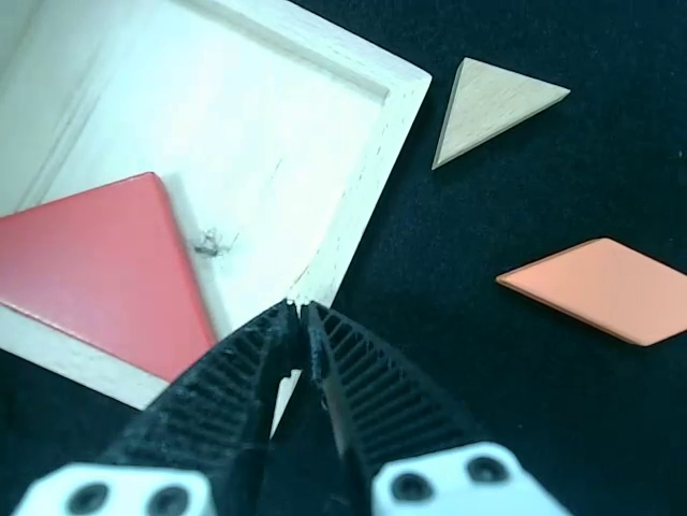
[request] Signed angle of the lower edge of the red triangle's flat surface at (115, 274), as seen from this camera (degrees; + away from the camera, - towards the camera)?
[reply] 0
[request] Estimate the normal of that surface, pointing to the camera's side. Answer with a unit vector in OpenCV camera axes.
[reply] [0.09, -0.03, -0.99]
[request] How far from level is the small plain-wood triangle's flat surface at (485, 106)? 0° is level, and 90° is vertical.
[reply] 4 degrees
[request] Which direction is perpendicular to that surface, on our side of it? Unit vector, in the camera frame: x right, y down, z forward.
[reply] [0.02, -0.03, -1.00]
